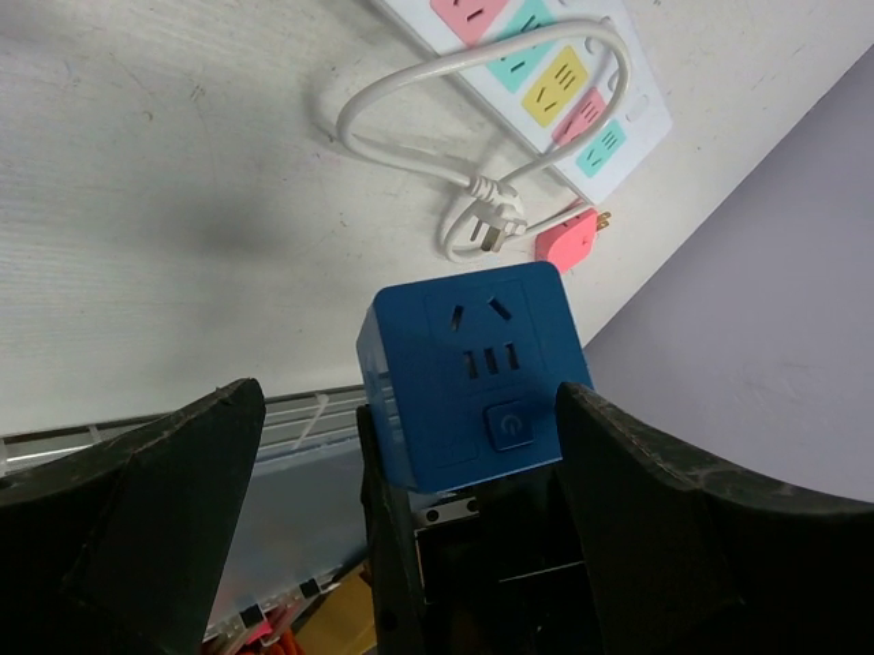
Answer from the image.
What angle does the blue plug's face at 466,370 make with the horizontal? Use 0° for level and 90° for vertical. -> 68 degrees
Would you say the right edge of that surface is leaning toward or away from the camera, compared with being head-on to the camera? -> away
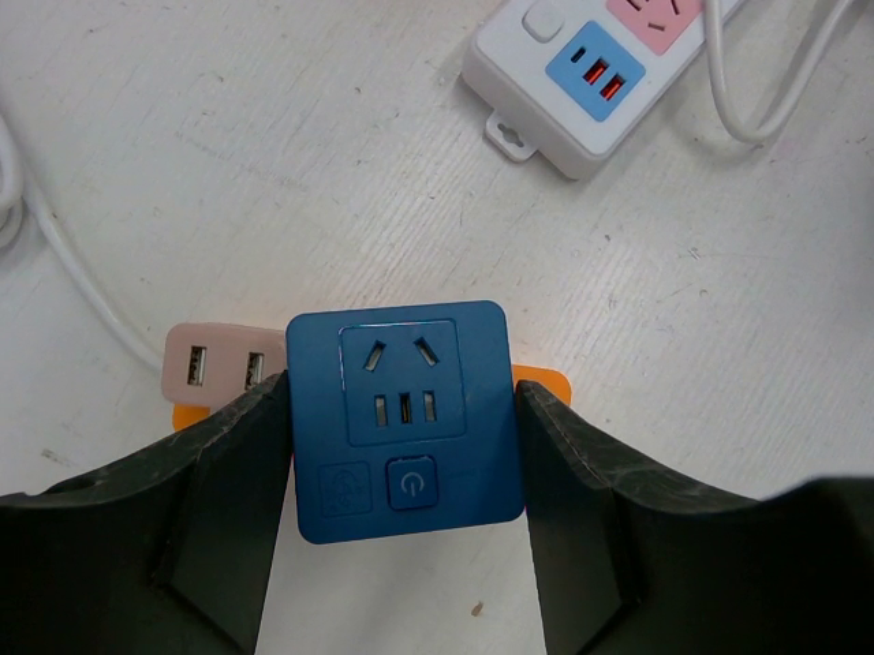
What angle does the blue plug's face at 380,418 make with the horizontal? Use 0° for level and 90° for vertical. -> 10 degrees
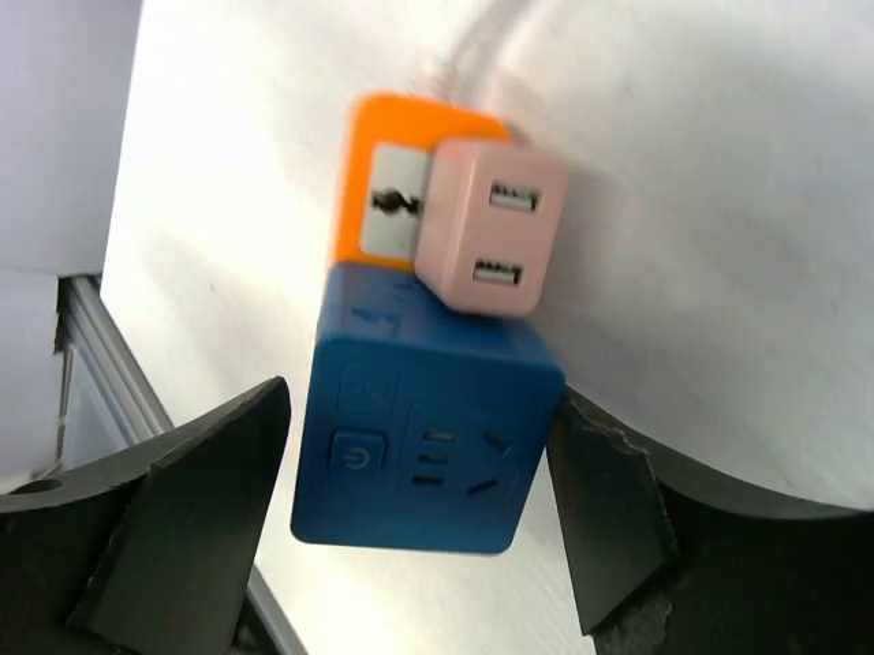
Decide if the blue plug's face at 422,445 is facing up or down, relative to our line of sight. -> down
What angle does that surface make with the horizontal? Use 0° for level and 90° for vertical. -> 49 degrees
